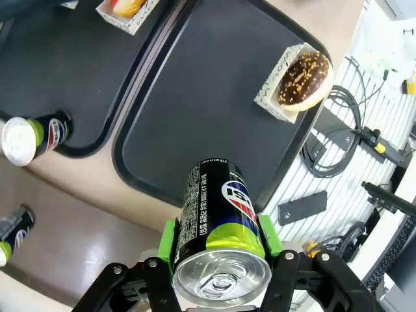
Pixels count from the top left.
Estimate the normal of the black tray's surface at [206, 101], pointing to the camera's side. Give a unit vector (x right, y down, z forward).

x=0.18, y=0.27, z=-0.95

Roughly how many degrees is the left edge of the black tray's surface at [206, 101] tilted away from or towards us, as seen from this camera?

Towards by 10°

